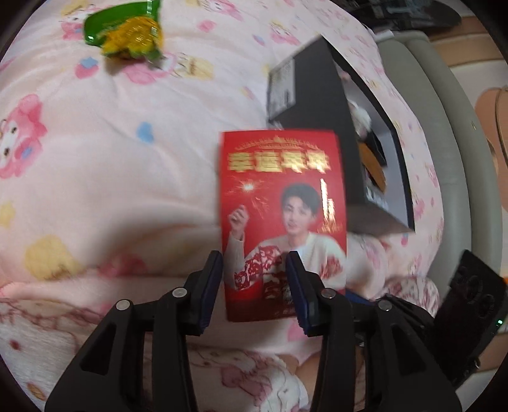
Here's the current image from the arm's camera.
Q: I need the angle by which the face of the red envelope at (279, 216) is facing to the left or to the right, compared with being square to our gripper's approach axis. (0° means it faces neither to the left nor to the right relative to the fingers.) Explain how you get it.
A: Normal (right, down, forward): (0.05, -0.11, -0.99)
Fingers: (-0.02, -0.26, 0.97)
Result: 2° to the right
